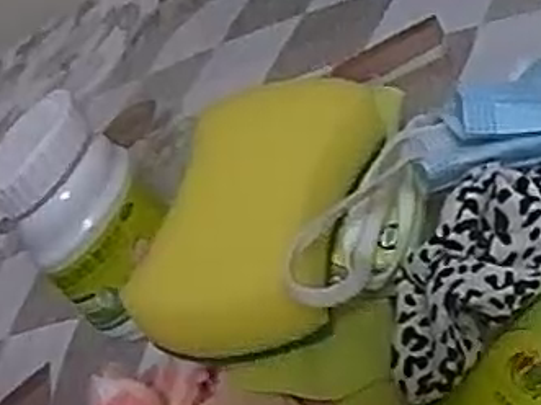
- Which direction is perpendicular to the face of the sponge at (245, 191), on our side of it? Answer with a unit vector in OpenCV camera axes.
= (-0.41, -0.62, -0.67)
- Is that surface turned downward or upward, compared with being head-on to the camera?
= up
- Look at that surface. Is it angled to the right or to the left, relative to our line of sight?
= left
